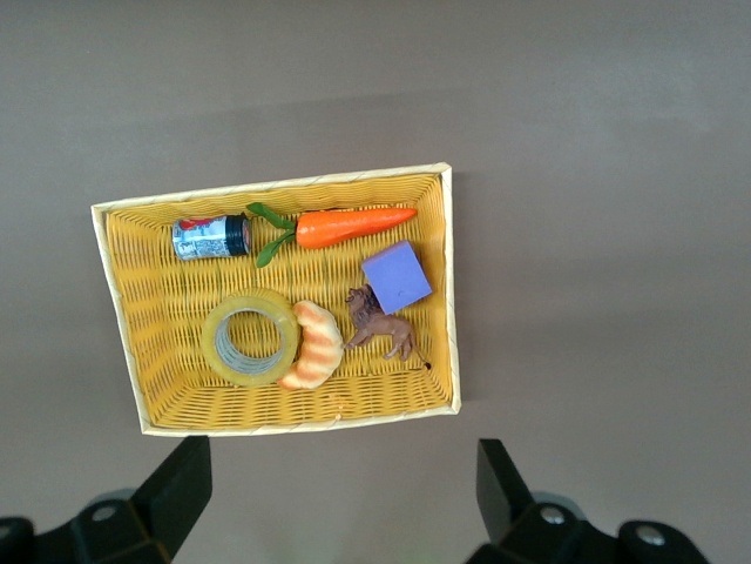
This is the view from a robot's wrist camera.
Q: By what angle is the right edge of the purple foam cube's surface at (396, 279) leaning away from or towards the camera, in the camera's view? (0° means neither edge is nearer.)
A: towards by 7°
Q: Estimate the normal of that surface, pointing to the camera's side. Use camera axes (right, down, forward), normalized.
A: (-0.16, 0.13, -0.98)
